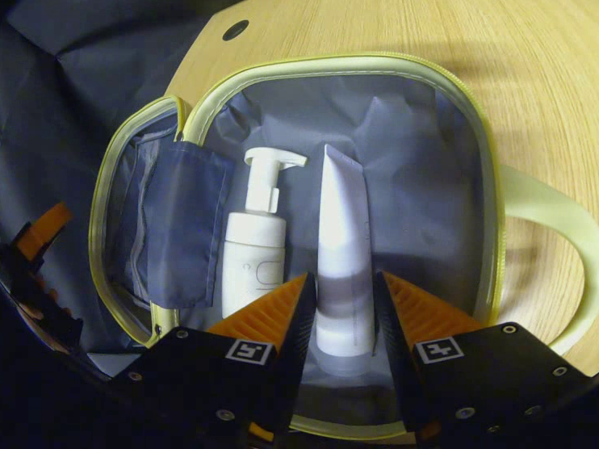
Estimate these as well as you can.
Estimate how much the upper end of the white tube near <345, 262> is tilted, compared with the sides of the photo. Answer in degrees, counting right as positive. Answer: 1
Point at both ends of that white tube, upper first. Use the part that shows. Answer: <346, 145> and <343, 375>
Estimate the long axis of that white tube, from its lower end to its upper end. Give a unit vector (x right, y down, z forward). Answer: x=0.05, y=-0.99, z=0.13
